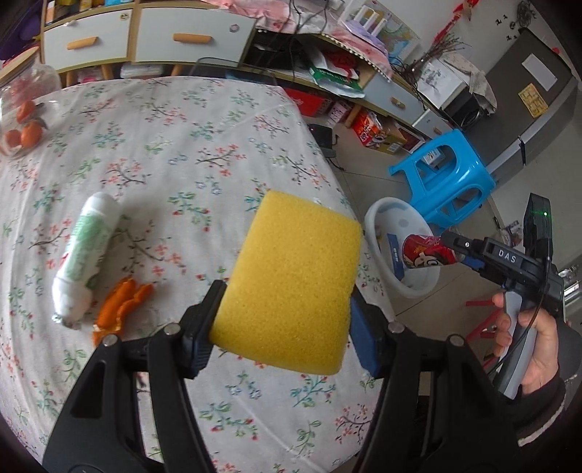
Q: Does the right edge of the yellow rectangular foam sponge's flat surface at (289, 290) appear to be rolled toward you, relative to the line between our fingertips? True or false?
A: False.
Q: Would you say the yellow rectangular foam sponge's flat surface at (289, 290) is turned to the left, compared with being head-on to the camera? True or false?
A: False.
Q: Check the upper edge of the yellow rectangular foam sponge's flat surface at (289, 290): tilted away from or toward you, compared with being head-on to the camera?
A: Away from me.
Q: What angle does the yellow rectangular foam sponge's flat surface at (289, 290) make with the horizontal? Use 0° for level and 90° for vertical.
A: 11°.
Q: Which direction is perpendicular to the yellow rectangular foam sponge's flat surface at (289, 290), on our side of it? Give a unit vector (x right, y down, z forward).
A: x=0.23, y=-0.46, z=-0.86
